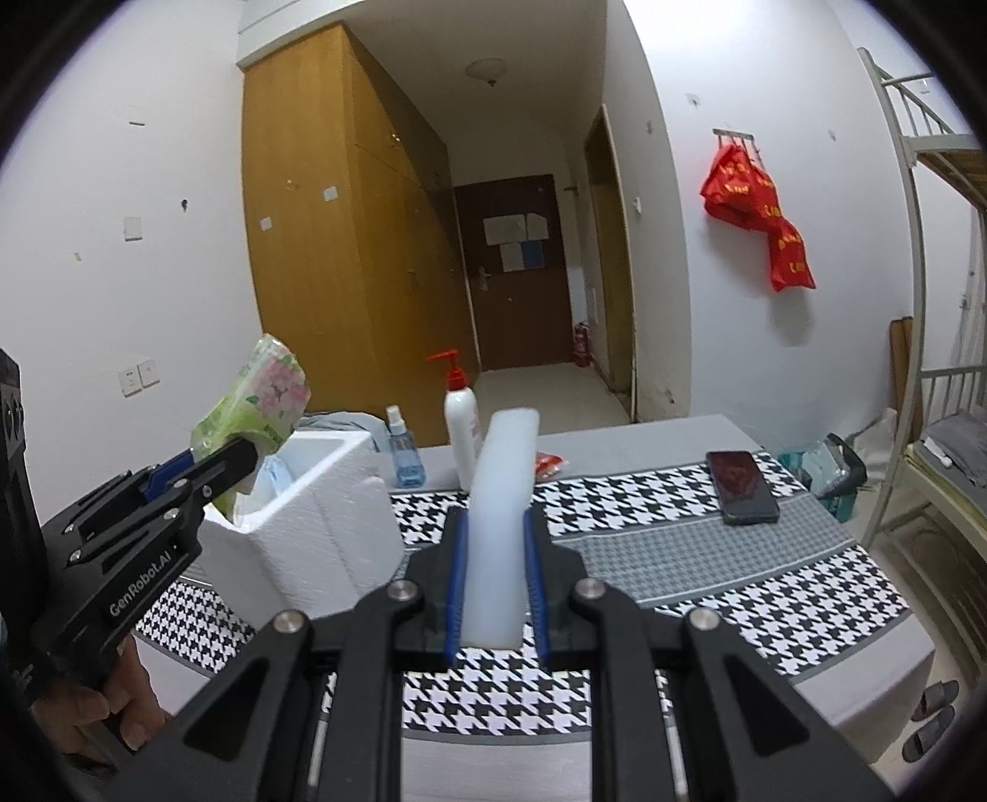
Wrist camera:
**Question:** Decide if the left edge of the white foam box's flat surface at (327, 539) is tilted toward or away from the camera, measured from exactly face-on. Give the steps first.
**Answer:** Normal (right, down, forward): (0.95, -0.04, -0.30)
Result: toward

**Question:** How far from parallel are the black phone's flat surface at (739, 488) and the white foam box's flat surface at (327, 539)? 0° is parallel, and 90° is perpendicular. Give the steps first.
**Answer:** Normal (right, down, forward): (-0.15, -0.93, -0.33)
Other normal: (0.95, -0.04, -0.30)
Result: 90°

